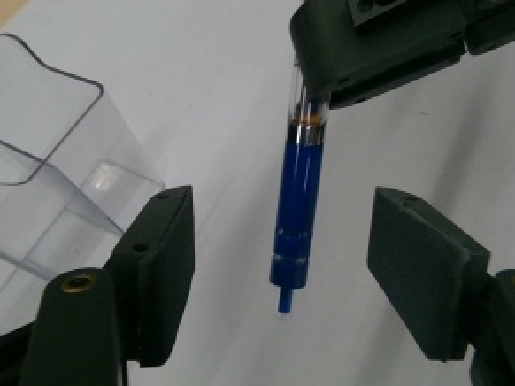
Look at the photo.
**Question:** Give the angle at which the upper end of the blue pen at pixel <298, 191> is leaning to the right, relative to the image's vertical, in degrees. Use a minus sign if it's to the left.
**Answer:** 7

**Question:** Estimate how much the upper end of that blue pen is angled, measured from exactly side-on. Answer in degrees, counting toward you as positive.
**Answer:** 4

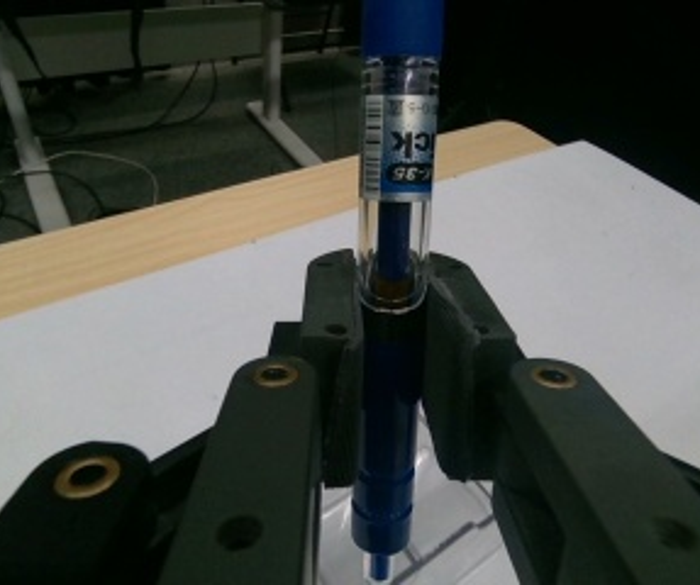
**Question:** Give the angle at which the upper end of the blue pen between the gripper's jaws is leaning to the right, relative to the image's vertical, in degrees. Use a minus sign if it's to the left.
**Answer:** 2

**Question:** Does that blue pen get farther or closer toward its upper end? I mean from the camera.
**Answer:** Closer

